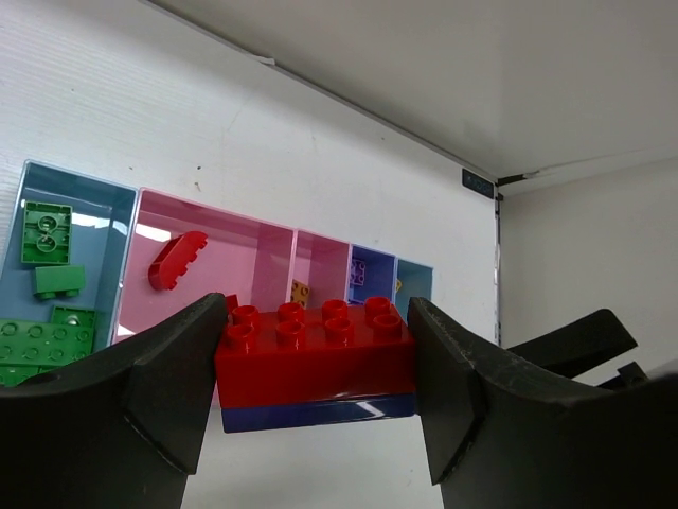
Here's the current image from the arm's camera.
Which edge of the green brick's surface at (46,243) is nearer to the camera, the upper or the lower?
lower
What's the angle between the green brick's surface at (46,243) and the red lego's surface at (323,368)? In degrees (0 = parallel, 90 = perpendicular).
47 degrees
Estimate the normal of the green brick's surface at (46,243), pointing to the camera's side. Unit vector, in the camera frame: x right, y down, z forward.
x=0.66, y=-0.22, z=-0.72
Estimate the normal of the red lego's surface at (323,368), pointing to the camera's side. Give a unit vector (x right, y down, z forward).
x=0.10, y=0.29, z=-0.95
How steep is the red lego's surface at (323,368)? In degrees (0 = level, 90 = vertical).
41 degrees
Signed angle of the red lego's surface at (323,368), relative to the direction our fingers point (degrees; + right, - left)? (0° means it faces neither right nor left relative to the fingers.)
6
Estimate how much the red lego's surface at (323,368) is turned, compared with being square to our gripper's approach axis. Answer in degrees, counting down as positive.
-33
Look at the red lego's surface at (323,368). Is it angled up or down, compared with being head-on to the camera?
down
